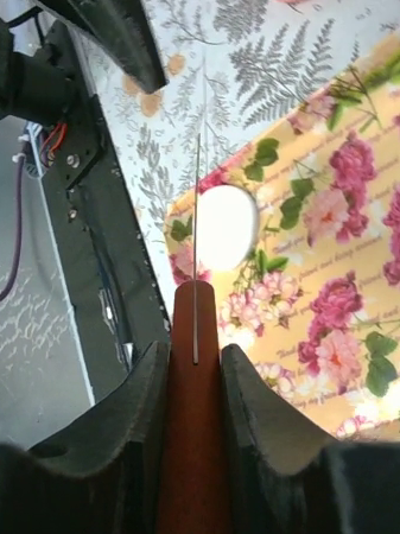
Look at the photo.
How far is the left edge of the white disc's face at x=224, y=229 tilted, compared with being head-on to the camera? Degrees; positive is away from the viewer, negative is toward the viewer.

39

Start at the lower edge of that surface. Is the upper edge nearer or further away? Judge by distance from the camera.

further away

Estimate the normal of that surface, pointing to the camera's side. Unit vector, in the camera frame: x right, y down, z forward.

[-0.66, -0.07, -0.75]

